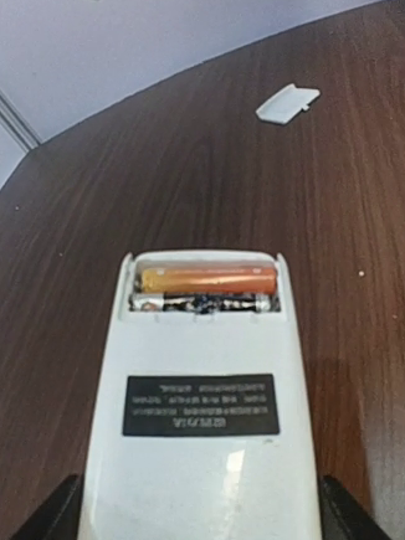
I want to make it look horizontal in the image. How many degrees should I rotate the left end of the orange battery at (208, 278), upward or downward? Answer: 0 deg
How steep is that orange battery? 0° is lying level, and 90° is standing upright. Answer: 27 deg
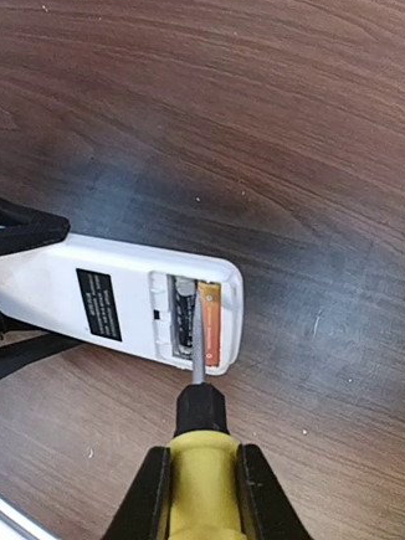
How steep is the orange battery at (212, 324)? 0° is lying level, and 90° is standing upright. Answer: 43 deg
